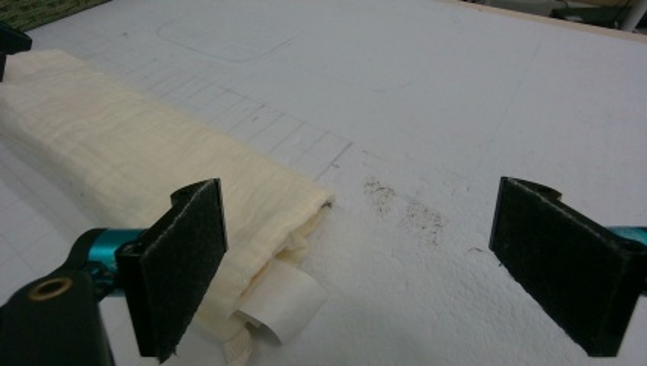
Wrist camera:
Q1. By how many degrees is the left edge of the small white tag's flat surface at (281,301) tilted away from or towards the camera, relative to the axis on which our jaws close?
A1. Towards the camera by 1°

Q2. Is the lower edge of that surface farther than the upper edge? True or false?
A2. False

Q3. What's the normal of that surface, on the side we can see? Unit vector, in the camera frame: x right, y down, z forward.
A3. (0.02, -0.66, -0.75)

